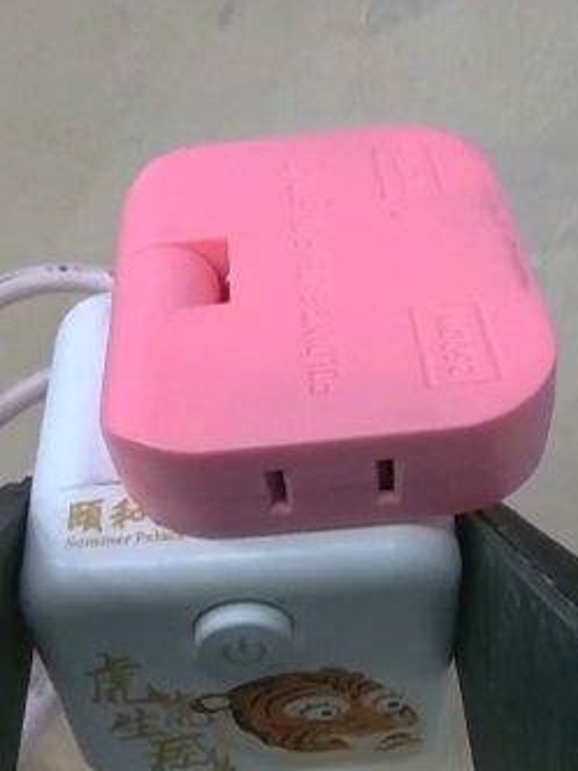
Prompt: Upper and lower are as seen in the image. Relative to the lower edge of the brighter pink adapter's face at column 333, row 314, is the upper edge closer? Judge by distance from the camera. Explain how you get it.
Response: Normal (right, down, forward): [-0.11, -0.63, -0.77]
Result: No

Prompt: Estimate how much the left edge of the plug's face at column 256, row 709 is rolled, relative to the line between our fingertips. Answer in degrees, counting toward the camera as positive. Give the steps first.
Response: Normal (right, down, forward): [0.05, 0.67, -0.74]
Line between the fingertips: [1.00, 0.00, 0.03]
Result: 1

